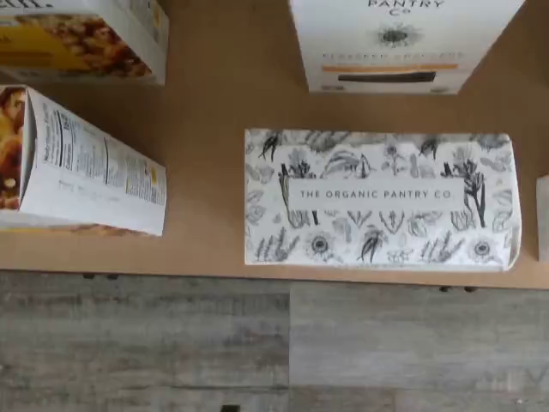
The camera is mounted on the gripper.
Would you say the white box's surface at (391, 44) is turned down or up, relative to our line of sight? down
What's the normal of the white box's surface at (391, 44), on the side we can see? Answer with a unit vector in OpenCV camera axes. x=-0.02, y=1.00, z=-0.09
